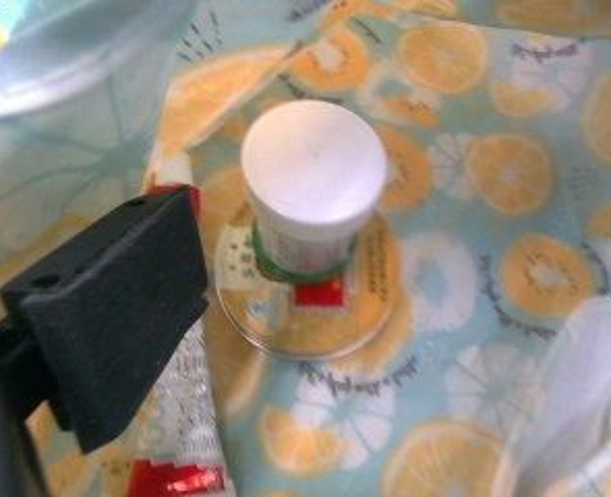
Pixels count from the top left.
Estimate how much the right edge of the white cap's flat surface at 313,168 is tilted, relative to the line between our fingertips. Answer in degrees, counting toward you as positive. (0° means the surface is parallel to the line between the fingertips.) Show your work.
Normal (right, down, forward): (-0.03, -0.33, -0.94)
Line between the fingertips: (0.99, 0.00, -0.16)
Result: -7

